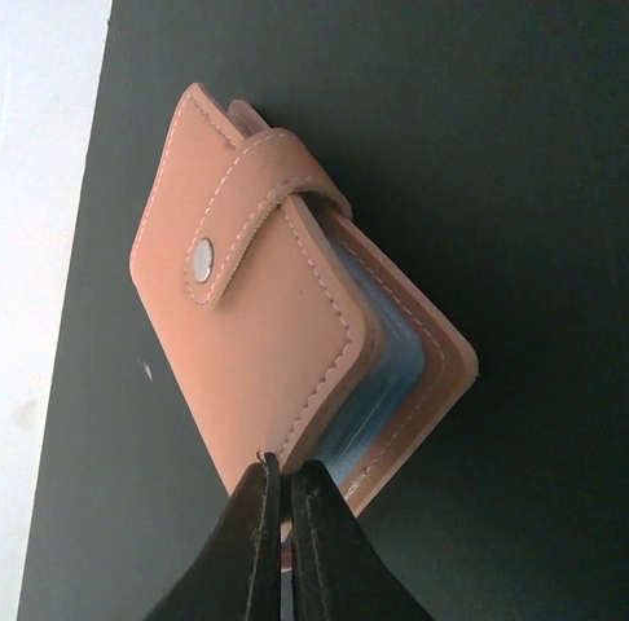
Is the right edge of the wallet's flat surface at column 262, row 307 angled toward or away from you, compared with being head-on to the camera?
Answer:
Toward
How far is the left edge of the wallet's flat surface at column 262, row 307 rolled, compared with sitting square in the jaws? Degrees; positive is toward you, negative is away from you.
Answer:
-52
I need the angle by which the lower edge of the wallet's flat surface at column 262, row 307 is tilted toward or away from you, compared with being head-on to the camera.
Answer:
5° toward
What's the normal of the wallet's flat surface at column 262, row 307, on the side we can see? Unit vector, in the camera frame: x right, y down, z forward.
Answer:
[-0.75, -0.05, -0.66]
